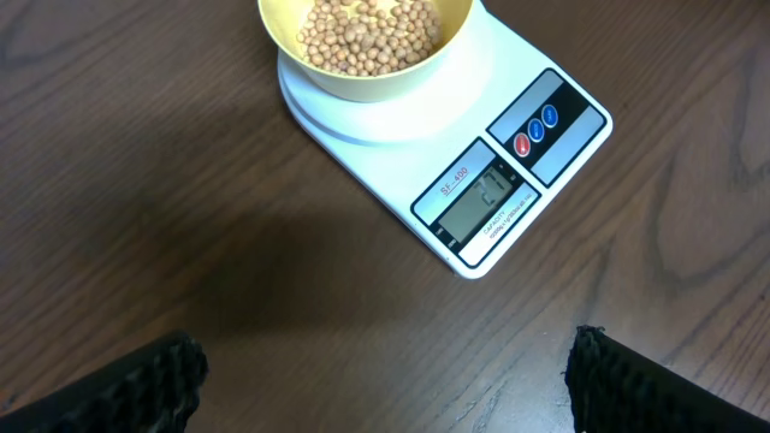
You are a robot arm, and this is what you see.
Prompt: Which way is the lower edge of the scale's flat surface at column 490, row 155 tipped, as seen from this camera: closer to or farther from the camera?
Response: closer

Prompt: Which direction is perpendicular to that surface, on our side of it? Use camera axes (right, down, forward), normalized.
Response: x=0.07, y=-0.22, z=-0.97

